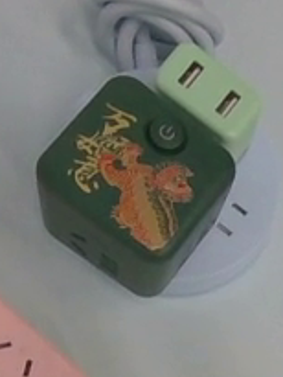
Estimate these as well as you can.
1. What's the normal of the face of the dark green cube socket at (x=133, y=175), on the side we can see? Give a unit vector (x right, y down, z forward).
[0.08, -0.38, -0.92]
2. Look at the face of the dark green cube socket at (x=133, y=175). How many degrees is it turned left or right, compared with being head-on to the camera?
4 degrees right
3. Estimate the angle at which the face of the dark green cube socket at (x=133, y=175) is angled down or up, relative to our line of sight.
23 degrees up
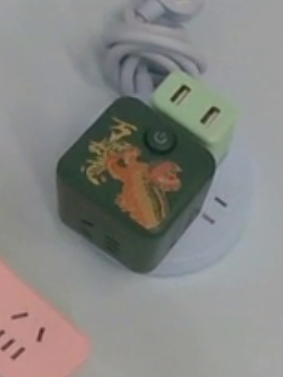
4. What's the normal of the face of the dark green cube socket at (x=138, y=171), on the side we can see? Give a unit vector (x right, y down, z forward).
[0.09, -0.42, -0.90]
